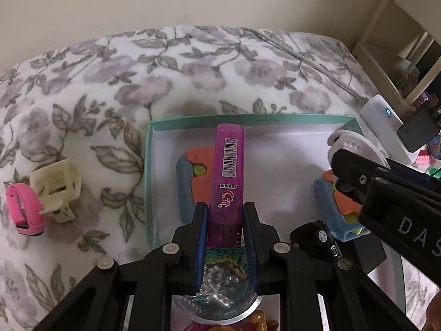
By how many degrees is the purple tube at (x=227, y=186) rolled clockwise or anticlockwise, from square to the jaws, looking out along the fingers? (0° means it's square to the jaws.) clockwise by 3 degrees
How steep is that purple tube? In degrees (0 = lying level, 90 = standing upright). 5 degrees
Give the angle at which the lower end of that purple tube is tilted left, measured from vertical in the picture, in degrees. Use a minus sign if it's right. 2
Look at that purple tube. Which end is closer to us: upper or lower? lower
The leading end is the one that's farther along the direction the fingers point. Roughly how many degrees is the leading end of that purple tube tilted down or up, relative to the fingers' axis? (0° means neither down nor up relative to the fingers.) up by 52 degrees
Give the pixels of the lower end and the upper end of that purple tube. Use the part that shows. (x=224, y=248) and (x=229, y=123)
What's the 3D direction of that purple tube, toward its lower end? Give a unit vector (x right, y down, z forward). [-0.05, 0.94, -0.34]
